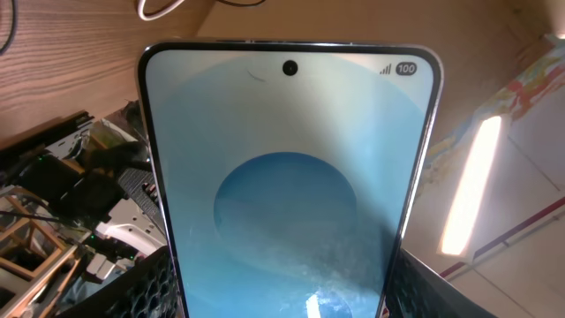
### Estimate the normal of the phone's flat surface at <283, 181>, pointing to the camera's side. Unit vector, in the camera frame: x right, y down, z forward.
(-0.01, 0.39, -0.92)

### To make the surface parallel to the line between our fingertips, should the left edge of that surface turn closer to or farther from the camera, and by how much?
0 deg

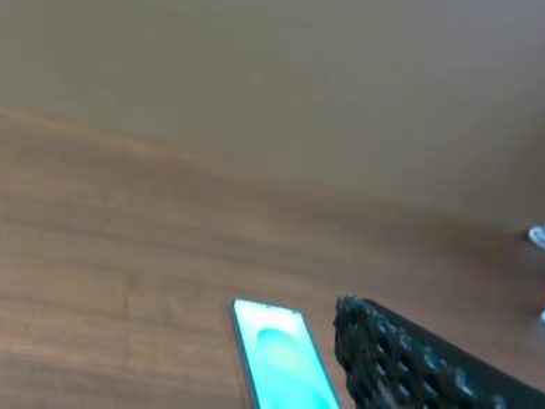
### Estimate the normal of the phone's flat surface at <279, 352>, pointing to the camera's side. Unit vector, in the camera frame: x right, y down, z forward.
(0.40, -0.81, -0.44)

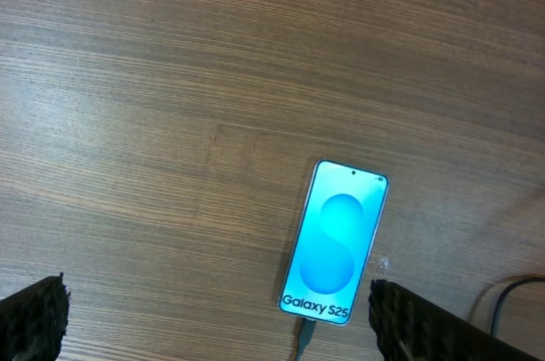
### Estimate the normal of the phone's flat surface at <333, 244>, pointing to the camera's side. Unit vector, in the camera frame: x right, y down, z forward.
(0.17, 0.06, -0.98)

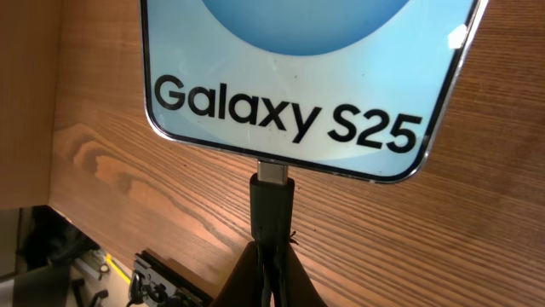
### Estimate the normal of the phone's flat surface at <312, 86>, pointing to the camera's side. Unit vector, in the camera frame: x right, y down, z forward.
(-0.25, 0.29, -0.92)

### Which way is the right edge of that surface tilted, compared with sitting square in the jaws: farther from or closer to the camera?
closer

